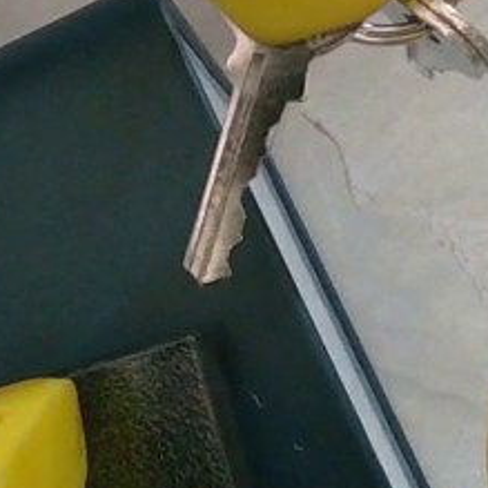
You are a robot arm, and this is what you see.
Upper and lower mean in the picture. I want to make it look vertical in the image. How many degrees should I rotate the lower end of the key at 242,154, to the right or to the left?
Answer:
Turn it right by 20 deg.
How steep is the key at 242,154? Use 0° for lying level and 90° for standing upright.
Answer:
2 deg.
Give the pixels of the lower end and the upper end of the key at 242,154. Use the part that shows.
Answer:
195,281 and 288,29
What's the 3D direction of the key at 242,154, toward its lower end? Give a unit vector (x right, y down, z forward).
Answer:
[-0.34, 0.93, 0.10]
